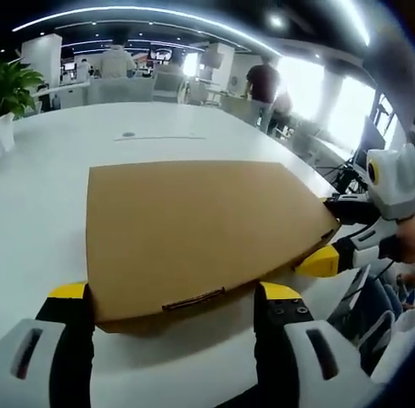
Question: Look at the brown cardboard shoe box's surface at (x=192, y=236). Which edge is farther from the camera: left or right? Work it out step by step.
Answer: Normal (right, down, forward): (0.27, -0.71, -0.65)
Result: Right.

